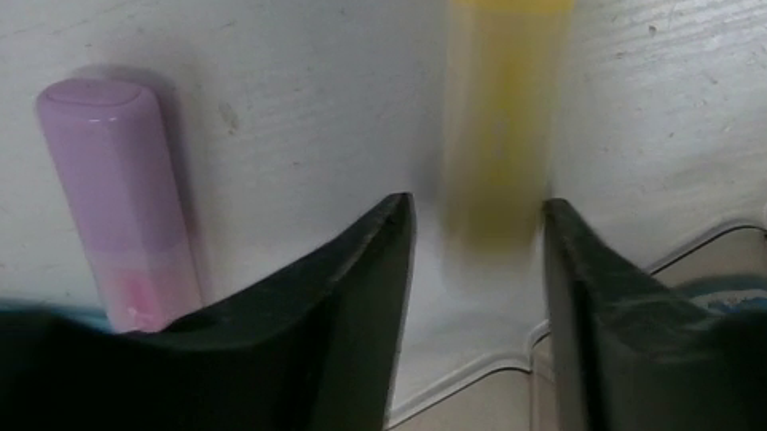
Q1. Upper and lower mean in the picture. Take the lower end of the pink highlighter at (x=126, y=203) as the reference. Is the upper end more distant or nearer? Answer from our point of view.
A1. Nearer

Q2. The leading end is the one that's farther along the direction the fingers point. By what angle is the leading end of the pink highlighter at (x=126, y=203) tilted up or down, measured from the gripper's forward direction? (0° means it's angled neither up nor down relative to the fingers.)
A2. Up by 72 degrees

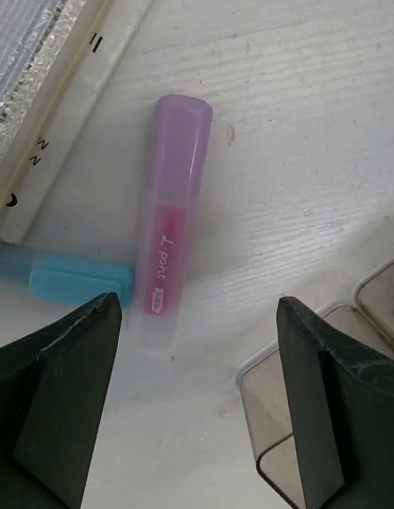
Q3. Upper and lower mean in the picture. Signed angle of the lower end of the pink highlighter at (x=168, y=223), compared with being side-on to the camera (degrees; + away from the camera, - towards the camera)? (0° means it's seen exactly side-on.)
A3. 16

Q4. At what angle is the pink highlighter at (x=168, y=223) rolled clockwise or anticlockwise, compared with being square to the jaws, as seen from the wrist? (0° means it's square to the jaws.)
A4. Clockwise by 13 degrees

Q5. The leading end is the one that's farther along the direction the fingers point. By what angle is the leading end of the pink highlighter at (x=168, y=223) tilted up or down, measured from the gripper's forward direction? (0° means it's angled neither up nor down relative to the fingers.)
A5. Up by 58 degrees

